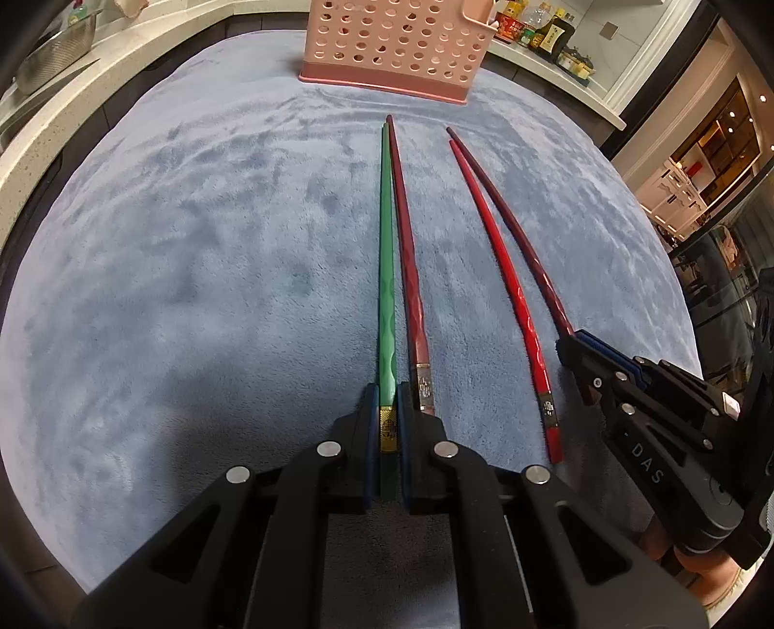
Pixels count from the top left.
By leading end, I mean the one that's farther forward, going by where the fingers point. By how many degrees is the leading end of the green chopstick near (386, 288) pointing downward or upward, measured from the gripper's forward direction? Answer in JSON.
{"direction": "up", "degrees": 50}
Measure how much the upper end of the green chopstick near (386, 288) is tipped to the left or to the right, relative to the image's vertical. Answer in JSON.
{"direction": "none", "degrees": 0}
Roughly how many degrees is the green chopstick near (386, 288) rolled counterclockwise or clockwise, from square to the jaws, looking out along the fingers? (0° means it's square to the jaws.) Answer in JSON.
{"direction": "none", "degrees": 0}
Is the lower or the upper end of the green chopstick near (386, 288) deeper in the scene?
upper
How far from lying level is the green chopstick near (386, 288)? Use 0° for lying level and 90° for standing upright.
1°
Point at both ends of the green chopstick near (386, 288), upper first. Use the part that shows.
(385, 124) and (387, 452)
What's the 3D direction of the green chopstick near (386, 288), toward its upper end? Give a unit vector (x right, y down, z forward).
[0.00, -0.91, 0.41]
